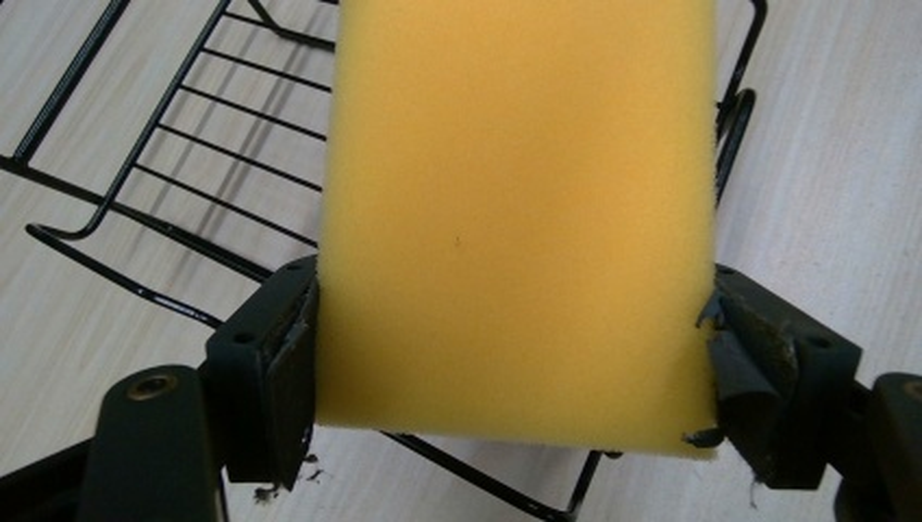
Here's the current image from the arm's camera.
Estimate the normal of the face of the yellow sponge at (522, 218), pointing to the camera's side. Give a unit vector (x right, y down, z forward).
x=-0.05, y=-0.04, z=-1.00
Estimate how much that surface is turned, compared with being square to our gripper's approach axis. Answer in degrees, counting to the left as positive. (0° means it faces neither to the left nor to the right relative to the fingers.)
3
